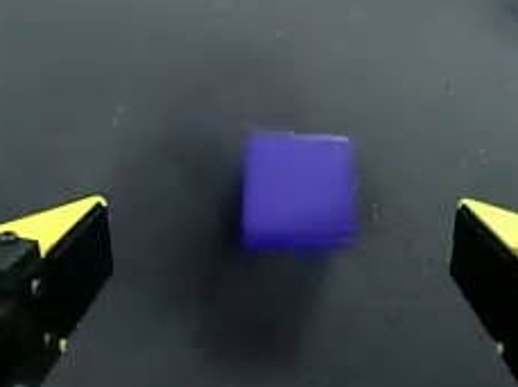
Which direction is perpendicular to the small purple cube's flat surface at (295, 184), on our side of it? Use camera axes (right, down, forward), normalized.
(0.06, -0.25, -0.97)
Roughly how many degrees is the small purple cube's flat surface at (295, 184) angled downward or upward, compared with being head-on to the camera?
16 deg up
